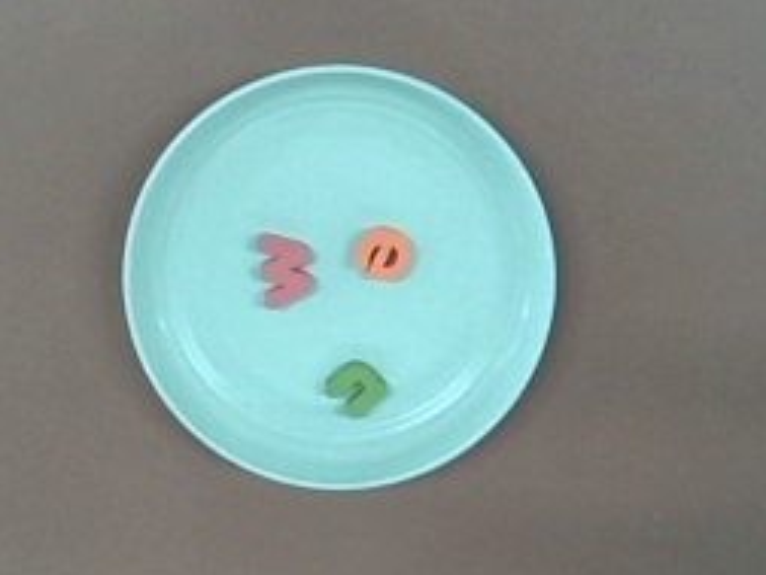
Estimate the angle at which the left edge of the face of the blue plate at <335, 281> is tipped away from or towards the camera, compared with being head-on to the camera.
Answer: 2° away from the camera
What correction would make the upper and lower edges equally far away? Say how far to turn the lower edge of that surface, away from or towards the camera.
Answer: Turn it 11° towards the camera
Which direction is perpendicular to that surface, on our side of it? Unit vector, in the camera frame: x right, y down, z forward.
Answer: (0.00, 0.20, -0.98)
